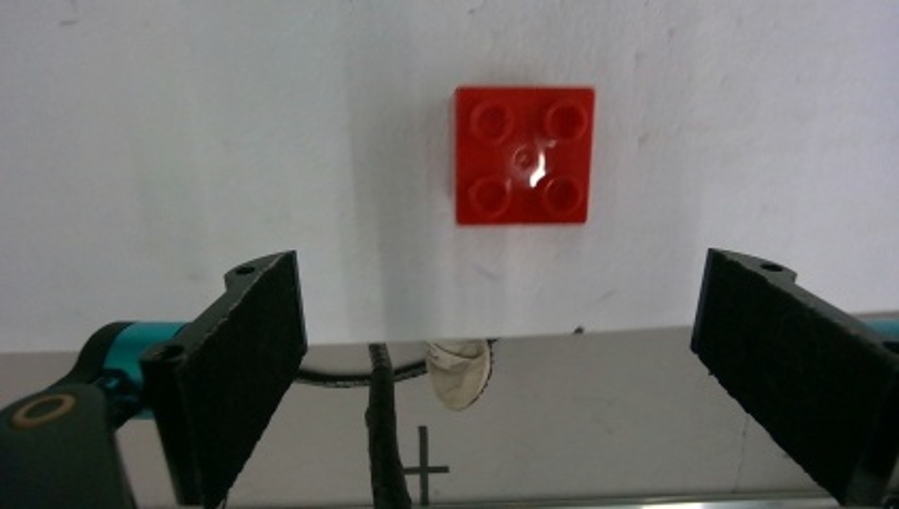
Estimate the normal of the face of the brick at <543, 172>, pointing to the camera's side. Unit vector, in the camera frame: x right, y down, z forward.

(-0.06, 0.25, -0.97)

